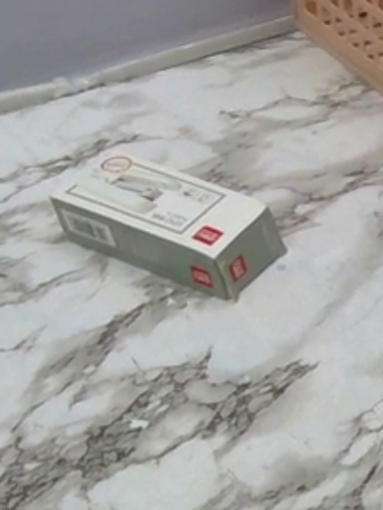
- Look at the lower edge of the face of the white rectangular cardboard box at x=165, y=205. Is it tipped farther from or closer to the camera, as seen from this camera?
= closer
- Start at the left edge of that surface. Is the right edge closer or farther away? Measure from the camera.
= closer
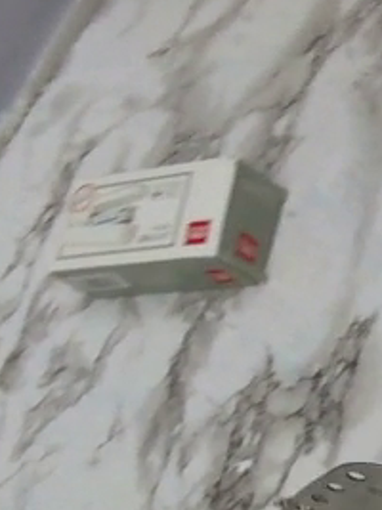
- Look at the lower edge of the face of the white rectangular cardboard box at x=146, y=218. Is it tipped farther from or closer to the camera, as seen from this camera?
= closer
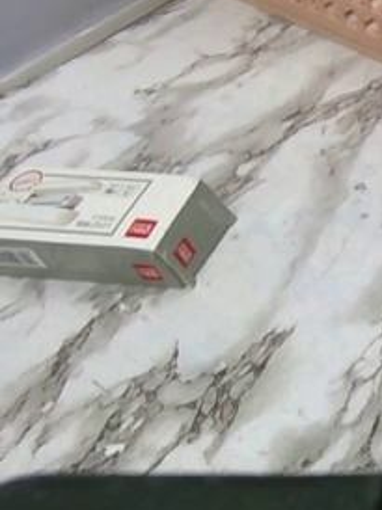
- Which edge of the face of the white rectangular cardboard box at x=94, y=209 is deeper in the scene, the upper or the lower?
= upper
